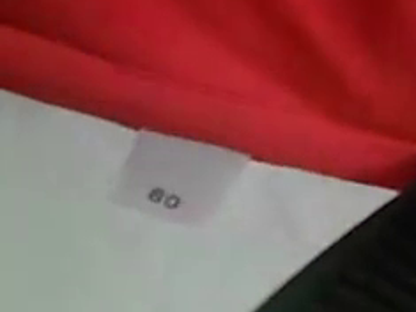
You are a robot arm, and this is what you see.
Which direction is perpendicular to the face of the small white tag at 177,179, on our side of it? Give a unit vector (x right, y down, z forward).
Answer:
[-0.40, 0.49, -0.77]
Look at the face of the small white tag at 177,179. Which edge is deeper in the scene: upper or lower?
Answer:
Lower.
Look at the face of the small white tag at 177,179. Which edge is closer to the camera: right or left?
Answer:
Right.
